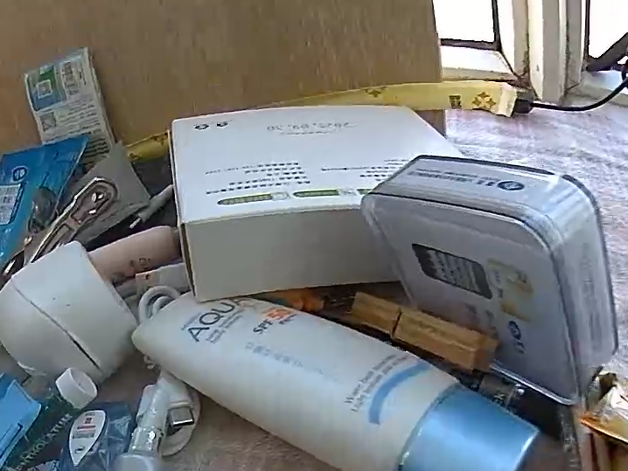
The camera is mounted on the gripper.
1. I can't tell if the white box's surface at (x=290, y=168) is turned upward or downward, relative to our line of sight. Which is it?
Upward.
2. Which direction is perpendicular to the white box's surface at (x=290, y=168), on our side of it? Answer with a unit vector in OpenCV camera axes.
[0.03, -0.86, -0.52]
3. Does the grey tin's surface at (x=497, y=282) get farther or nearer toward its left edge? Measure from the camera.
Farther.
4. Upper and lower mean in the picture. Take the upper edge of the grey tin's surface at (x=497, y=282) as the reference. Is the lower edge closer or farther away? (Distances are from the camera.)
Farther away.
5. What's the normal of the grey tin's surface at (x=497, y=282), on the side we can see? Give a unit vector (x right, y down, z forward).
[-0.68, 0.62, -0.39]
